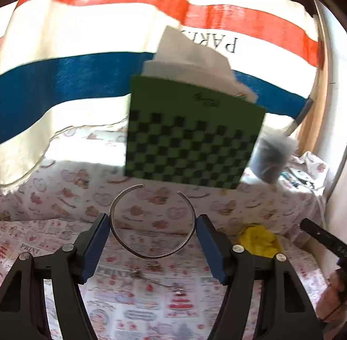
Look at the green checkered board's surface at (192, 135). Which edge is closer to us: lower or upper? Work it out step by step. Normal (right, down, forward): x=0.09, y=0.53, z=-0.84
Result: the upper edge
